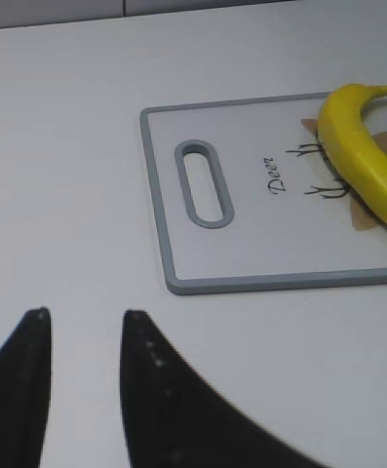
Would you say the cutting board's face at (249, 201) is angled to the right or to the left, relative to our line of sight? Right.
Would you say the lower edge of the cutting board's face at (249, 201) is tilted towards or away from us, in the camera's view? Towards.
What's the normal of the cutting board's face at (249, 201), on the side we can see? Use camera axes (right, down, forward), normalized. (0.11, -0.61, -0.79)
